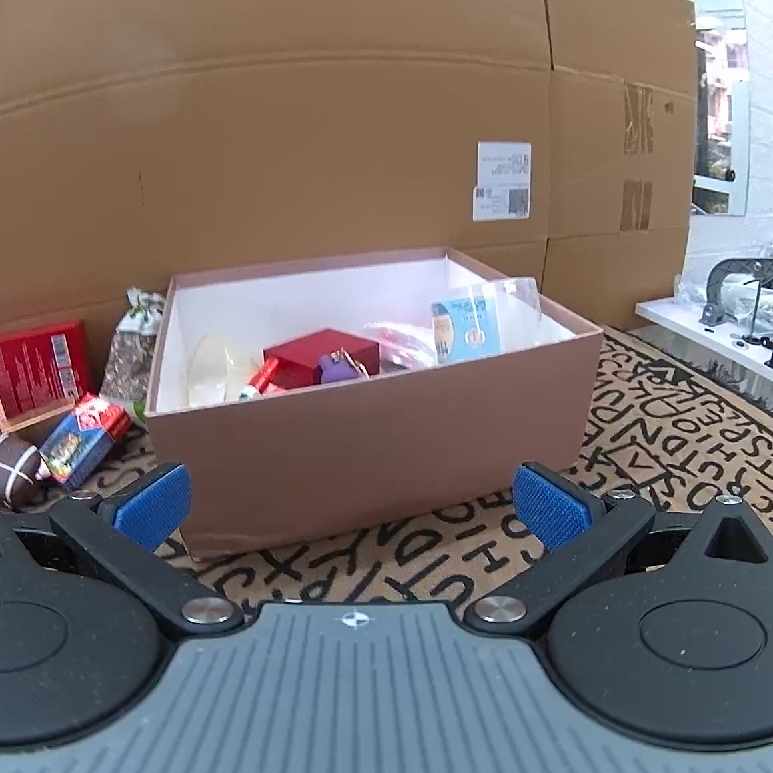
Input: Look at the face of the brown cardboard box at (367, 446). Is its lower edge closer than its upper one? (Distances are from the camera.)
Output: no
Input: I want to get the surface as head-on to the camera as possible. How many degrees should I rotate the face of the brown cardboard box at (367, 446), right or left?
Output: turn it left by 22 degrees
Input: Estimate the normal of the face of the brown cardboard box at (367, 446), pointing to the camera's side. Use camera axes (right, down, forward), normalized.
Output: [0.34, 0.47, -0.82]
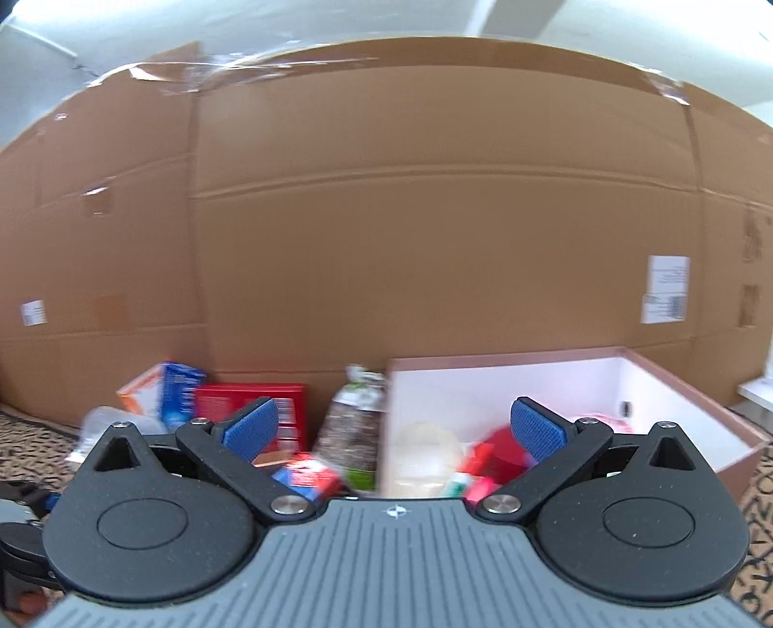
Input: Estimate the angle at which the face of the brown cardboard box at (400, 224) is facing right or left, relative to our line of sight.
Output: left by 1 degree
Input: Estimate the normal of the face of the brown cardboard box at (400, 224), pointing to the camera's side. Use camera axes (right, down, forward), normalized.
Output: [-0.06, 0.26, -0.96]
